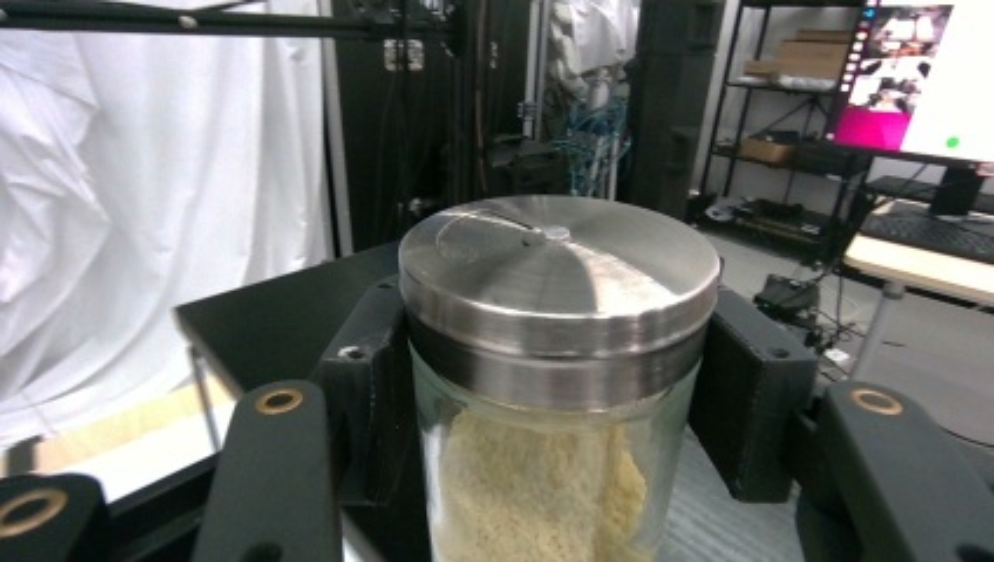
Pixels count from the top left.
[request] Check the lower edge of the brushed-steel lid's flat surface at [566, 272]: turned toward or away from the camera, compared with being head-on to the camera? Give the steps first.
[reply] Normal (right, down, forward): [0.01, -0.88, -0.48]
Result: Toward the camera
